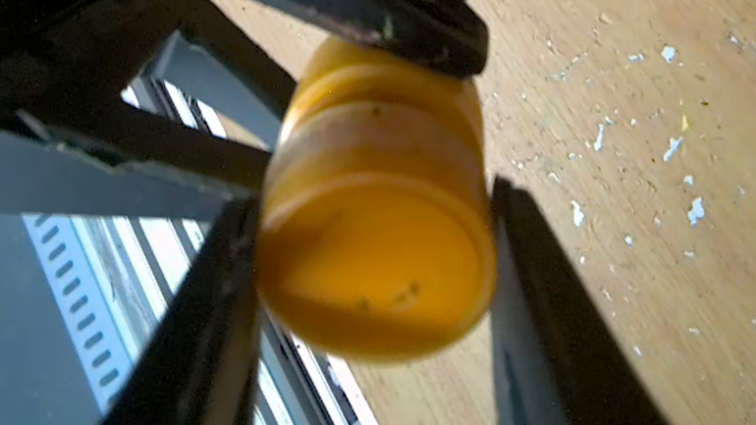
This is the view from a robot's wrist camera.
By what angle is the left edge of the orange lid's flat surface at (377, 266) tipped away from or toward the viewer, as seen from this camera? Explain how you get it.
Normal (right, down, forward): [0.02, 0.61, -0.79]
Result: 1° toward
